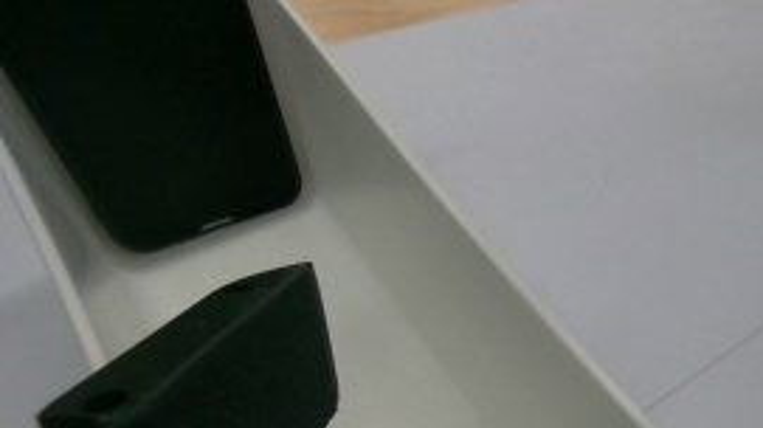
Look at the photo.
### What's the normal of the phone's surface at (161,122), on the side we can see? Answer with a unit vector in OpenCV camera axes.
[0.43, 0.46, -0.78]

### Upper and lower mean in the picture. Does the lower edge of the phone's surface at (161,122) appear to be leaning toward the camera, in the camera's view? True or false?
false

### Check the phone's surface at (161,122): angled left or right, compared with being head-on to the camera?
right

